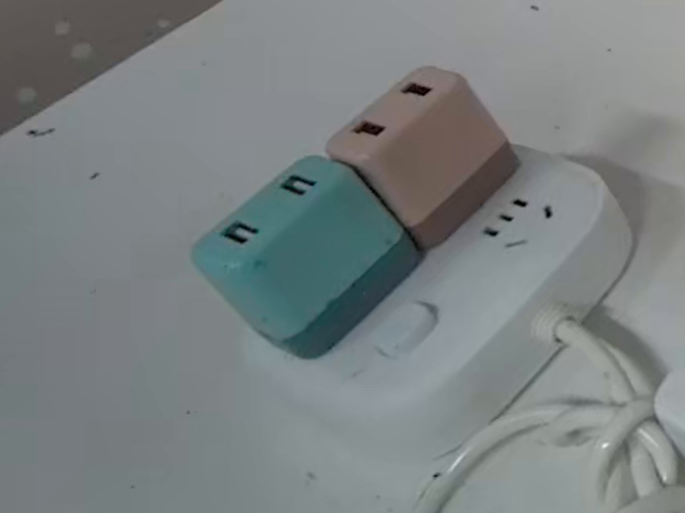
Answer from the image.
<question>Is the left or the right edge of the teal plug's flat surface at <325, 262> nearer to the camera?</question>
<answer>Left.</answer>
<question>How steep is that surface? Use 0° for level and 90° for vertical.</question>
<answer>85°.</answer>
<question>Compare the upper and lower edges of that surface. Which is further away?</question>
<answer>Lower.</answer>
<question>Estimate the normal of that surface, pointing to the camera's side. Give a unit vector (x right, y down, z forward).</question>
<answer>x=0.50, y=0.21, z=-0.84</answer>
